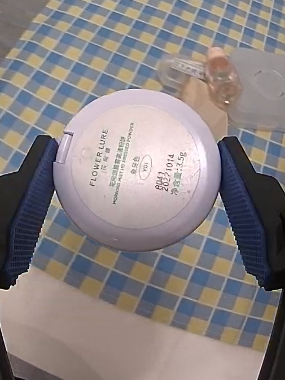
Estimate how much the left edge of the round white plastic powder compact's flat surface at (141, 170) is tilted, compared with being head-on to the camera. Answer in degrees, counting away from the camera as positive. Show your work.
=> Normal (right, down, forward): [0.04, -0.10, -0.99]
Result: -2
